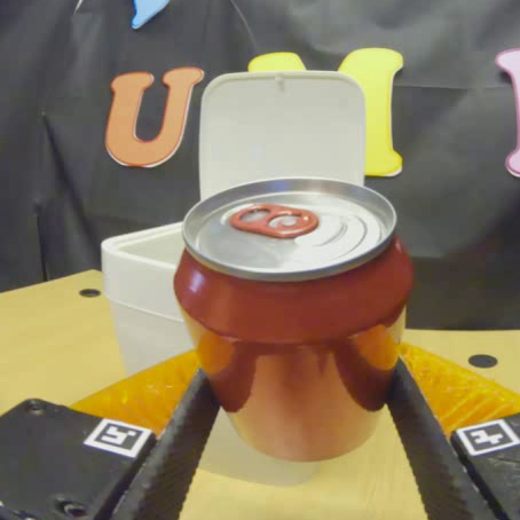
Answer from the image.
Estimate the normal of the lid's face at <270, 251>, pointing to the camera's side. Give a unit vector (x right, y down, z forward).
(-0.10, -0.77, -0.64)

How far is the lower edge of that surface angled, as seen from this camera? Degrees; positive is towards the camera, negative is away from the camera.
52

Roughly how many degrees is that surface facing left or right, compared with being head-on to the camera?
8 deg left

